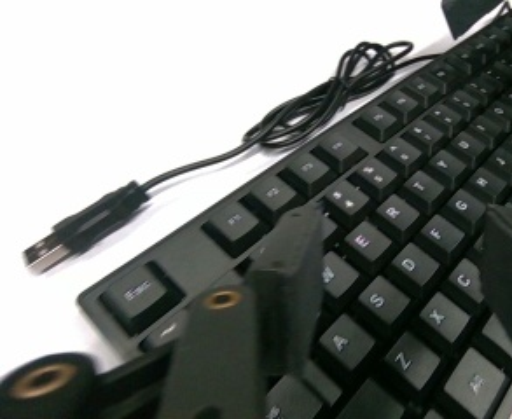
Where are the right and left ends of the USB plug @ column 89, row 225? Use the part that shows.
column 143, row 191 and column 26, row 266
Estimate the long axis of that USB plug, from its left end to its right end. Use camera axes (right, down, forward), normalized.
x=0.75, y=-0.61, z=0.26
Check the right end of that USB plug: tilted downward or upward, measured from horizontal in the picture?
up
